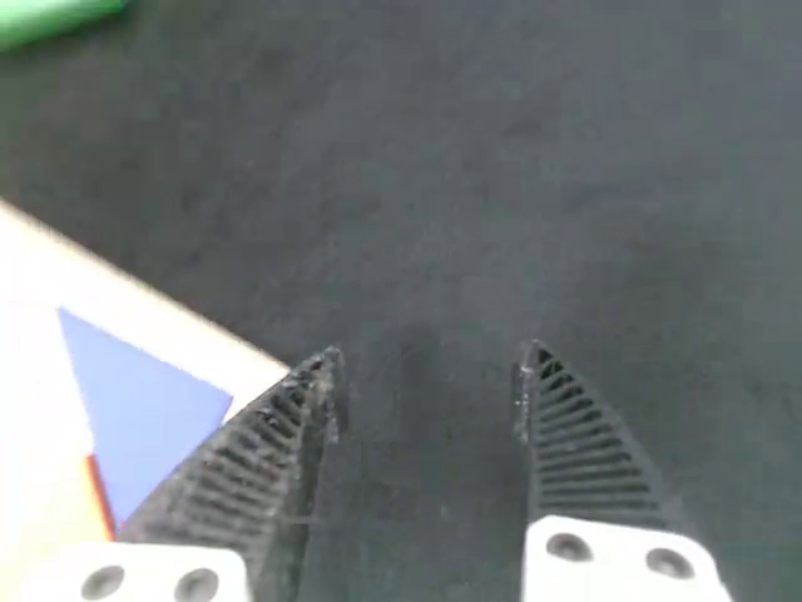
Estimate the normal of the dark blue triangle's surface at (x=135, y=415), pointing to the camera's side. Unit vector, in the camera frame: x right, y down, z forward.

[0.17, -0.05, -0.98]

